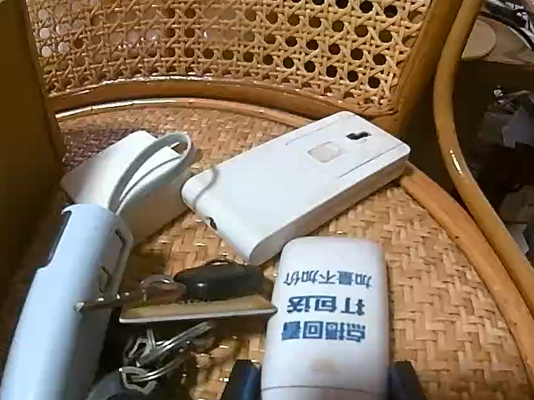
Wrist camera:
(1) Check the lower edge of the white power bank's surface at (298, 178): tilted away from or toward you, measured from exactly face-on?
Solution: Toward
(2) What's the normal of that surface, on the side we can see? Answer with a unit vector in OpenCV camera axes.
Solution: x=0.03, y=-0.72, z=-0.69
